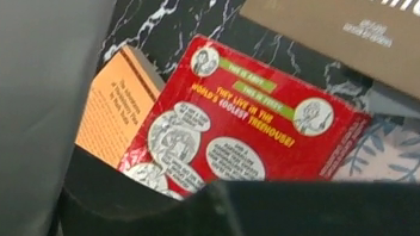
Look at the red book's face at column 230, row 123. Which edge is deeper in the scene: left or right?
The left edge

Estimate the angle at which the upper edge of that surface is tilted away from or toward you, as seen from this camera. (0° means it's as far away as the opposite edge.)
17 deg away from me

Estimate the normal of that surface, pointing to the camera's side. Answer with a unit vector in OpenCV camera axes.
(-0.58, -0.26, -0.77)

